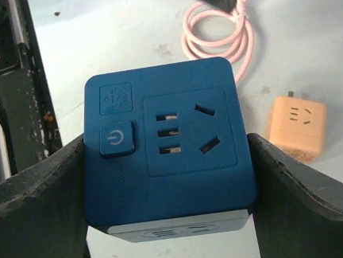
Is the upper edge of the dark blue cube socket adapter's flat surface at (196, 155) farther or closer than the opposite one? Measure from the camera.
Farther
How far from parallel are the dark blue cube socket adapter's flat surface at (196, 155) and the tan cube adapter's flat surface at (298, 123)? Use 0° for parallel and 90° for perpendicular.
5 degrees
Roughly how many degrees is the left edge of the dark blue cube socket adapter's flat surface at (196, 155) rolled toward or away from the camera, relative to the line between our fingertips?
Away by 5 degrees
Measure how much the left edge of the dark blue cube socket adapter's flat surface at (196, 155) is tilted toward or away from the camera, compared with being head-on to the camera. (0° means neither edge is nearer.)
Away by 2 degrees
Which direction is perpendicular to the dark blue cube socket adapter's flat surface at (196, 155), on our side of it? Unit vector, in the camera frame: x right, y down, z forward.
x=-0.11, y=-0.36, z=-0.93
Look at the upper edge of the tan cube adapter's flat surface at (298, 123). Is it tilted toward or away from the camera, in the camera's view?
Away
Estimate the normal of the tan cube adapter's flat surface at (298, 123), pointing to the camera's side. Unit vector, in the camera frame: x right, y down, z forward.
x=-0.03, y=-0.33, z=-0.94
